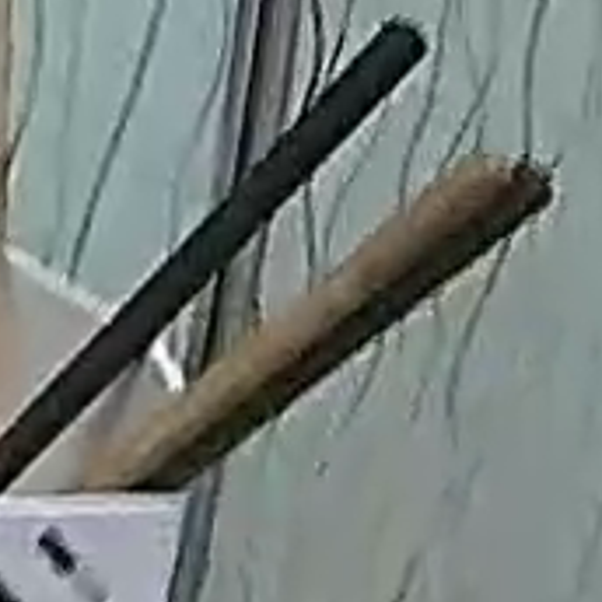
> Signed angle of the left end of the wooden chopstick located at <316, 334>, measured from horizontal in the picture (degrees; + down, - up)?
38
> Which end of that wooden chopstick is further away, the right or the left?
left
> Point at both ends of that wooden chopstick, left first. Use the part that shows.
<92, 509> and <537, 158>
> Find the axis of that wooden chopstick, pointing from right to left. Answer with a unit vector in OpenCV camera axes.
x=-0.75, y=0.59, z=0.29
